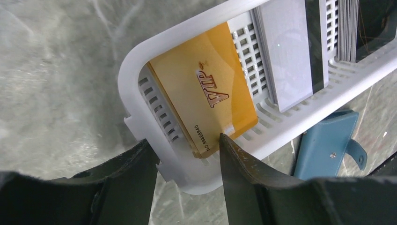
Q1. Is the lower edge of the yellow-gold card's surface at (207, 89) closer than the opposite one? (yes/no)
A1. no

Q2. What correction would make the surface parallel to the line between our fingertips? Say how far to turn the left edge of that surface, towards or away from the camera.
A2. turn it away from the camera by 23 deg

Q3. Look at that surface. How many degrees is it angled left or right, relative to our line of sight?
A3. right by 26 deg

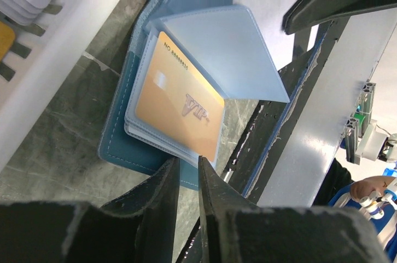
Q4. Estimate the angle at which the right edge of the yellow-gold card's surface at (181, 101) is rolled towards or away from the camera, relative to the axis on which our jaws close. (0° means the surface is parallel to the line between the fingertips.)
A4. away from the camera by 56 deg

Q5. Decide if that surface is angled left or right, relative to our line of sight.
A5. right

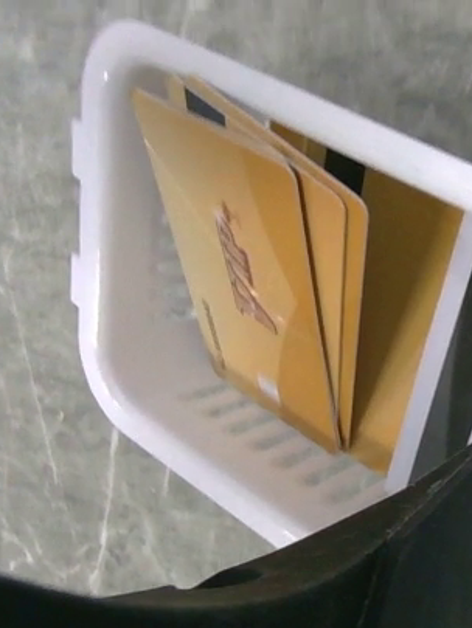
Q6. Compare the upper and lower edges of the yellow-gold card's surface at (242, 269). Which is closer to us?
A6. the upper edge

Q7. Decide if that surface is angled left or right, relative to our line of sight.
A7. left

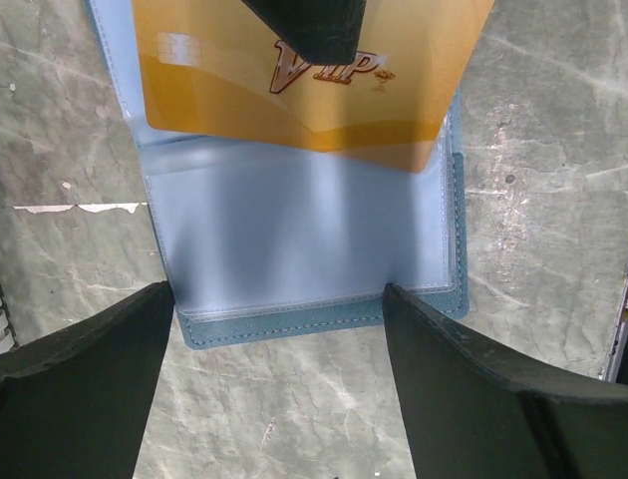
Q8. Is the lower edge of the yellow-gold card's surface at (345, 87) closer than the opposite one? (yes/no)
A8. no

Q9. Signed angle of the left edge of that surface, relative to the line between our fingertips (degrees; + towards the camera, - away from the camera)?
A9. -2

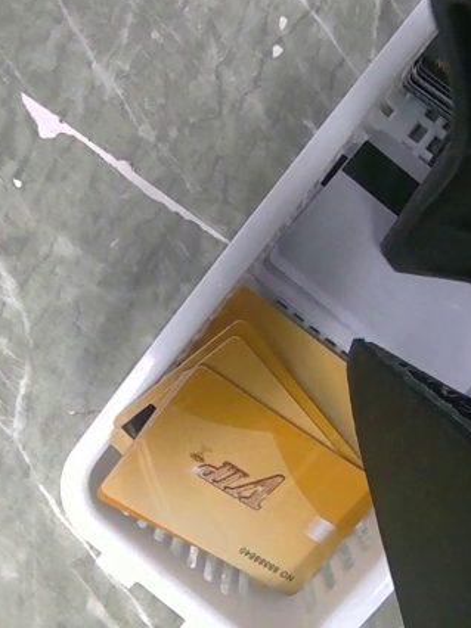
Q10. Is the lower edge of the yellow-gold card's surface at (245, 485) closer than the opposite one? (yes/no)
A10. no

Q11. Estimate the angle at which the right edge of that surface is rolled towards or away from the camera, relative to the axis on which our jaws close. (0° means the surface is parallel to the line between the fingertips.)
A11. away from the camera by 8 deg

